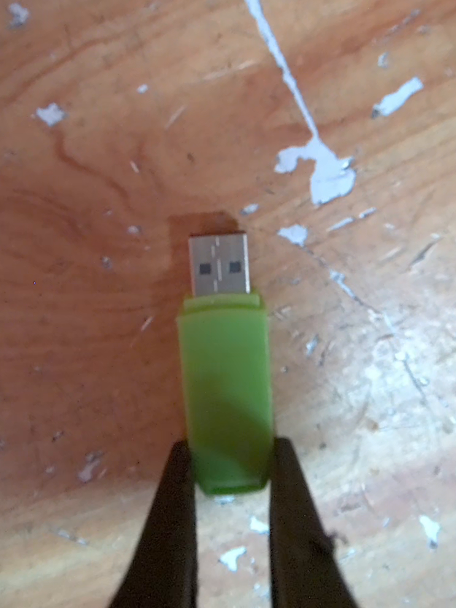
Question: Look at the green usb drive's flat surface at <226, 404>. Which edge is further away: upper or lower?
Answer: Lower.

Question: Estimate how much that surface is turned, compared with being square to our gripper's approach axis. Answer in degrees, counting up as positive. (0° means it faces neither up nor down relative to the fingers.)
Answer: 20

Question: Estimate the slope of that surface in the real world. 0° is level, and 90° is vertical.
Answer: 4°.

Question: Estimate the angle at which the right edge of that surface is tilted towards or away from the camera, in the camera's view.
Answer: 0°.

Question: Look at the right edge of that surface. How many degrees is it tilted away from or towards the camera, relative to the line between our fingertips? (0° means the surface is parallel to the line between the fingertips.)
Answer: 1° away.

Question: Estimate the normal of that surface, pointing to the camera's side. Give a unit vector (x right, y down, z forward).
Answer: (0.00, 0.29, -0.96)

